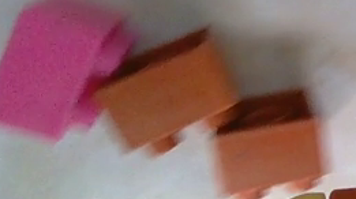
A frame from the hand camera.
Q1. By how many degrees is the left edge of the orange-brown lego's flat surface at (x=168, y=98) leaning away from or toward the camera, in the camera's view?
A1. Away by 7°

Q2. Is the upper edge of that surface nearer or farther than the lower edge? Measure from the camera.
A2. Nearer

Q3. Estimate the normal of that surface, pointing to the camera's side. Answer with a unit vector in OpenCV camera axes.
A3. [-0.11, 0.33, -0.94]

